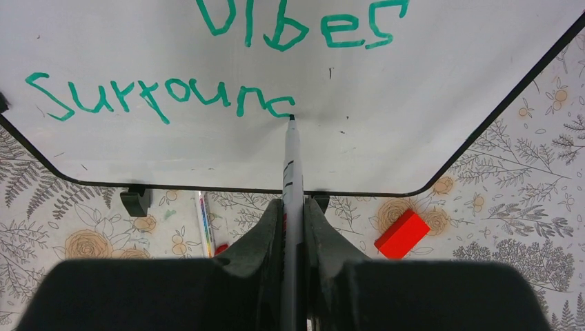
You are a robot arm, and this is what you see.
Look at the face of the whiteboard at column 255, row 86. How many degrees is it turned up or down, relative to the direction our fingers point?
6° down
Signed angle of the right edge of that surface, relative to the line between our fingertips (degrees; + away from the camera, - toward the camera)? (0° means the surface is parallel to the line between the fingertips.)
1
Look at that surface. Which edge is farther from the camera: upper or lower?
the lower edge
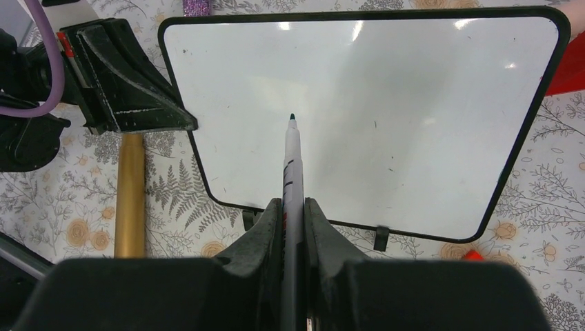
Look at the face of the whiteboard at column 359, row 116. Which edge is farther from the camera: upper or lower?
the lower edge
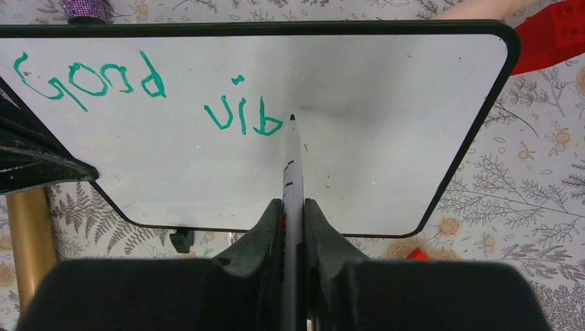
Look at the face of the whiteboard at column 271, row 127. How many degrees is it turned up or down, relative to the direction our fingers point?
0°
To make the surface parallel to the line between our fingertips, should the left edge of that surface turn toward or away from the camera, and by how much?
turn it 3° toward the camera
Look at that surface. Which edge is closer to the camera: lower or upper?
the upper edge
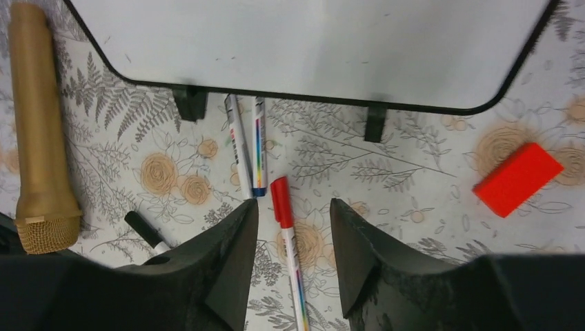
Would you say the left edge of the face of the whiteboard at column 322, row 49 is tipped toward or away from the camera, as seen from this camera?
away from the camera
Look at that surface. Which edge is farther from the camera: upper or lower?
the lower edge
